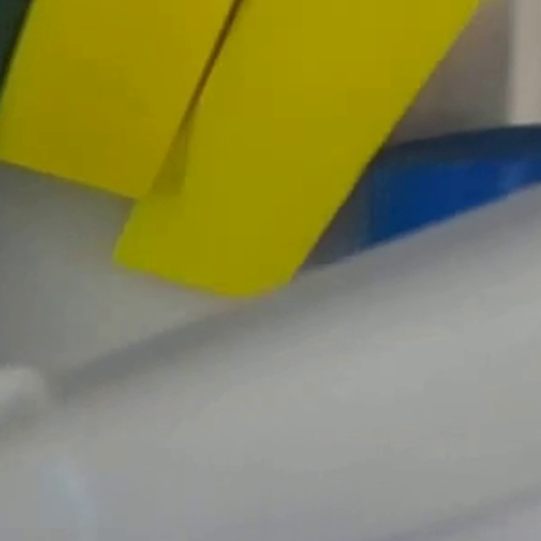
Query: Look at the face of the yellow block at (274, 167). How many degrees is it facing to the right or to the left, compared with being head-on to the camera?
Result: right by 11 deg
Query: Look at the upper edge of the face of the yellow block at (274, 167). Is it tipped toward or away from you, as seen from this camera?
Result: toward
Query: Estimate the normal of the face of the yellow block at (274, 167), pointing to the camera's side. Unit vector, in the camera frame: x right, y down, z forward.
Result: [0.17, 0.42, -0.89]
